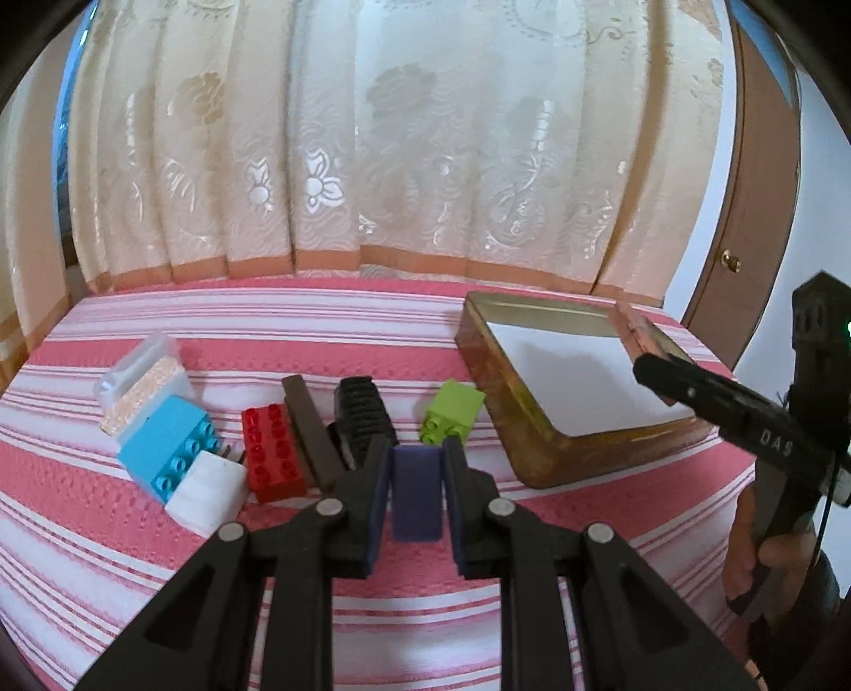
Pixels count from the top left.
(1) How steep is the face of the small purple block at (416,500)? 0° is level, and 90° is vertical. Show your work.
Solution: Normal (right, down, forward): (0.05, -0.37, -0.93)
Up: (0.16, -0.82, -0.54)
Result: 35°
